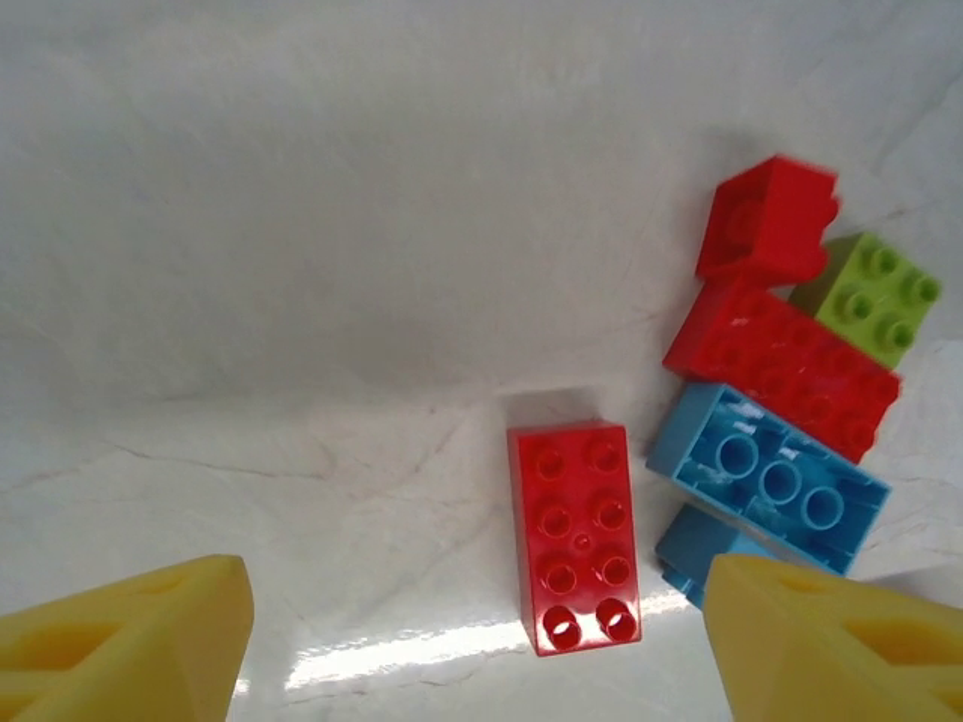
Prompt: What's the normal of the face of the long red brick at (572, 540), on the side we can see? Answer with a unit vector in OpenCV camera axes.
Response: [0.14, 0.01, -0.99]

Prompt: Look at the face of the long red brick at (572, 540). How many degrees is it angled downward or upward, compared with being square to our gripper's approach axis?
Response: 25 degrees up

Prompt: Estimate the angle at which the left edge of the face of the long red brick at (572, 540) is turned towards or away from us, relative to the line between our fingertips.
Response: 7 degrees towards

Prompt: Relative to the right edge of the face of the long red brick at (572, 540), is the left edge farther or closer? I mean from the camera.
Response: Closer

